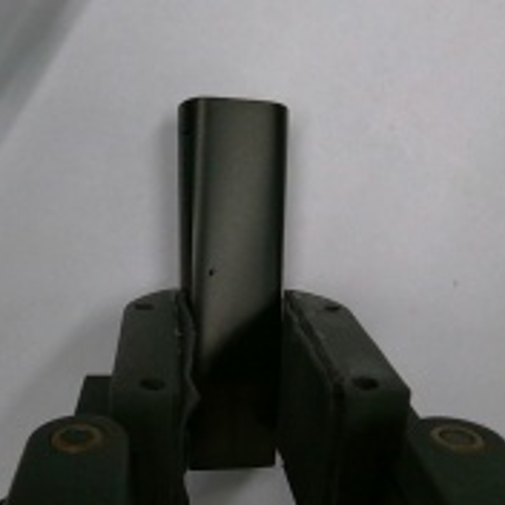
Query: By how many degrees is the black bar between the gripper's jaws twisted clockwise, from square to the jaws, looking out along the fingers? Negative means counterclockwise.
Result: -4
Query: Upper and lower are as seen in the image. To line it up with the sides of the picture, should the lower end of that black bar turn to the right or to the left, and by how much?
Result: turn it 3 deg to the left
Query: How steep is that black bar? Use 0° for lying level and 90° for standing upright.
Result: 4 deg
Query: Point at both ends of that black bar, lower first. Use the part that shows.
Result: column 244, row 466 and column 224, row 97
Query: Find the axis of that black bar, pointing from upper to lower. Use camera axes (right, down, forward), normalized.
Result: (0.06, 1.00, -0.02)
